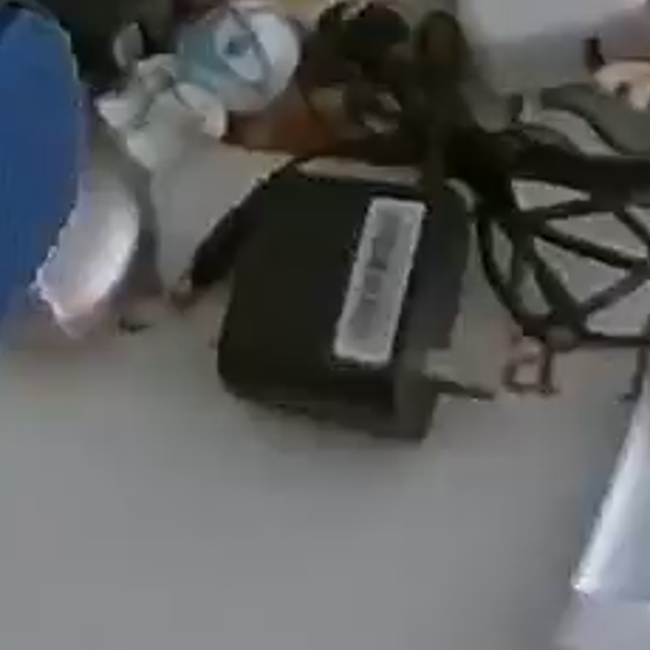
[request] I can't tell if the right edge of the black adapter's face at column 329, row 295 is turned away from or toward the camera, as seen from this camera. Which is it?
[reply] Toward.
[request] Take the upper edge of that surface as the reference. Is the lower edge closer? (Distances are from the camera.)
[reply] Yes.
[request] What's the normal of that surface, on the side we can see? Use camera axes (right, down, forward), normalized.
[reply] x=-0.31, y=-0.38, z=-0.87
